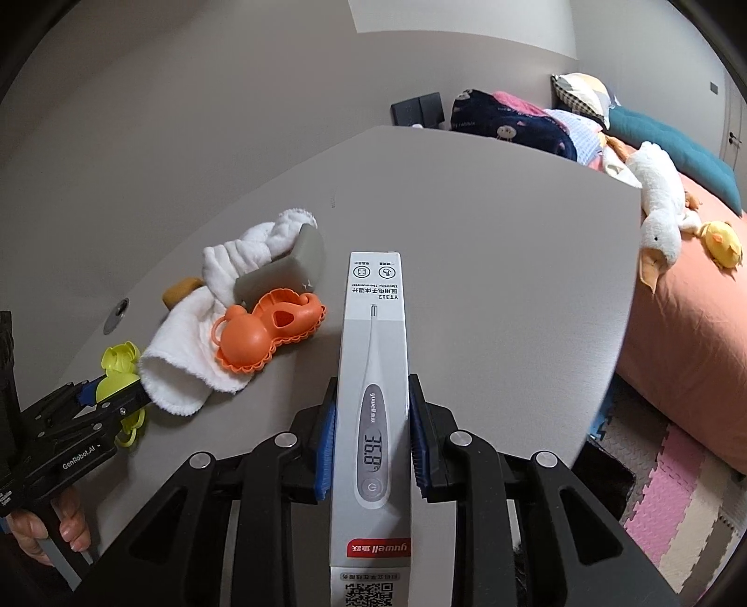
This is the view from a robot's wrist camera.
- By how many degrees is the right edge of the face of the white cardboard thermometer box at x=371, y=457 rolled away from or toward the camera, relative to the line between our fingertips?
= 0 deg
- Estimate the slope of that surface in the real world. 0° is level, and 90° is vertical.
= 12 deg
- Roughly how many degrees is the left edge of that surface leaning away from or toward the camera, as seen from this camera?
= 0 deg
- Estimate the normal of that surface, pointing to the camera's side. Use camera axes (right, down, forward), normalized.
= x=0.01, y=-0.63, z=-0.78
